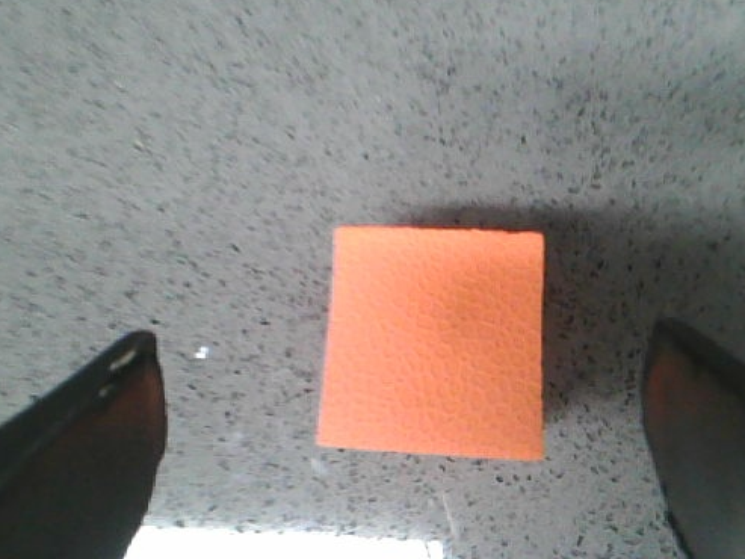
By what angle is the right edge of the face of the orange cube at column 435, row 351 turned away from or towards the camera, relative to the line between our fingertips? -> 4° towards
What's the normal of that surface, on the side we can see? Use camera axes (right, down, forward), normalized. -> (-0.13, -0.15, -0.98)
